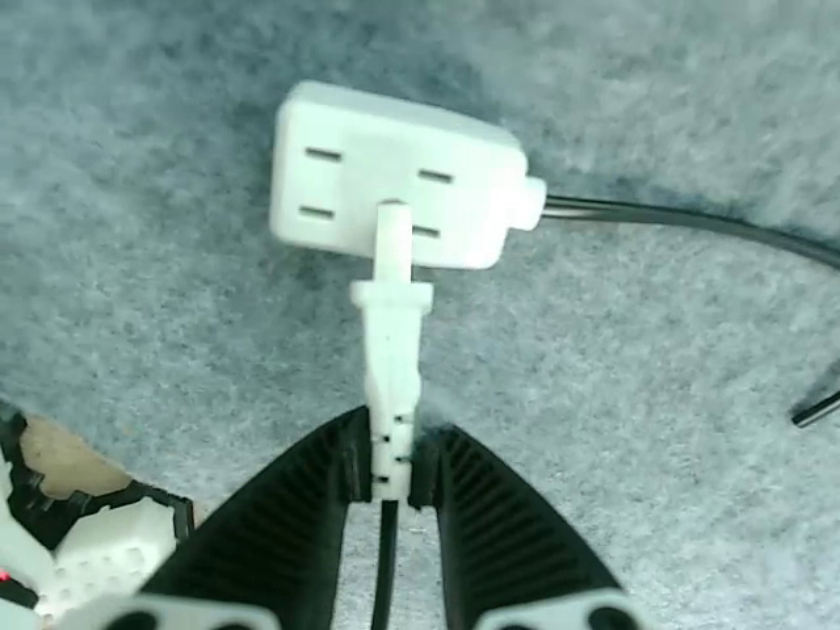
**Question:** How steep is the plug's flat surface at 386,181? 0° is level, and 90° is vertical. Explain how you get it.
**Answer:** Normal (right, down, forward): x=0.04, y=0.53, z=-0.85
Up: x=0.01, y=0.55, z=-0.84
Result: 2°

